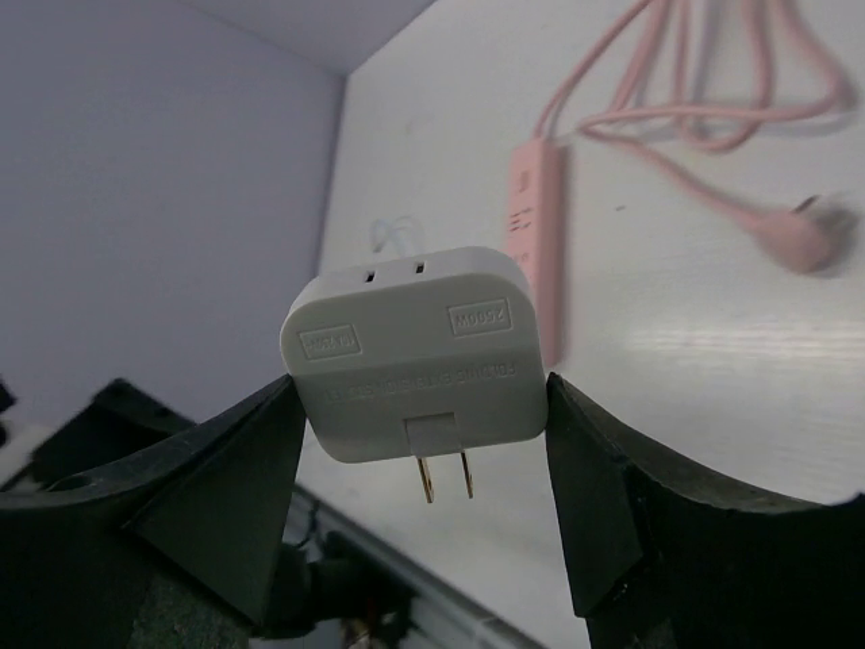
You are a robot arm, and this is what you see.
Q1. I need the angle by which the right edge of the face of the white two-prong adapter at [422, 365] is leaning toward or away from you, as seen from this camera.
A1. 5° toward.

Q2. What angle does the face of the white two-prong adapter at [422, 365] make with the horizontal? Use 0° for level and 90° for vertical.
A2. 63°.

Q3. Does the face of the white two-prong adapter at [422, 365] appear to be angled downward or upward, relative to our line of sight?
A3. Down.

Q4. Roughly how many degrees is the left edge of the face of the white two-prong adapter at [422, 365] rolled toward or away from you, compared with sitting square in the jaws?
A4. 1° away.

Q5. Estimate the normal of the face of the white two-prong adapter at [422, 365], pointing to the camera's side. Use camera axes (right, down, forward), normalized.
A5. [-0.05, 0.50, -0.86]

